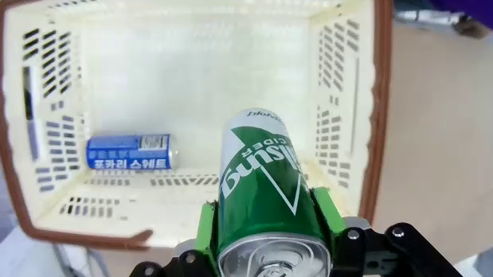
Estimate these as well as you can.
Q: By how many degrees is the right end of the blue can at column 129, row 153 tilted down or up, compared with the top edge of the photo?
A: 2° up
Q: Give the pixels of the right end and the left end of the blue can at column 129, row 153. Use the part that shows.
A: column 171, row 151 and column 86, row 154
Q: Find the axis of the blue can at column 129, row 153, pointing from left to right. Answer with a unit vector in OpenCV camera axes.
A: (0.99, -0.05, 0.09)
